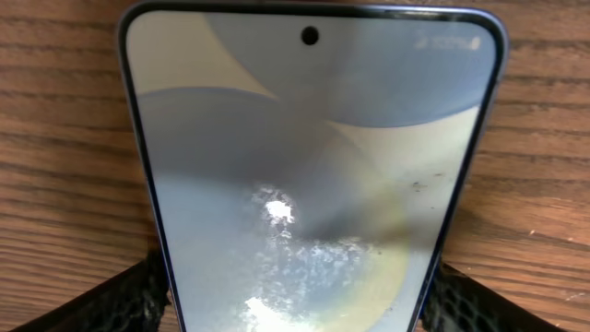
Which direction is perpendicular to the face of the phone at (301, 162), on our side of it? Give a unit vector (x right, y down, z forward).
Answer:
[-0.02, 0.46, -0.89]
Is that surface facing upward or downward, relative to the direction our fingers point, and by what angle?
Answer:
1° down.
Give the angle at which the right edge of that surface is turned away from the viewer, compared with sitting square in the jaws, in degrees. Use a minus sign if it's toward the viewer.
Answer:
-1
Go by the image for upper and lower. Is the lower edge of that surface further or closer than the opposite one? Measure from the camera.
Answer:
Further.
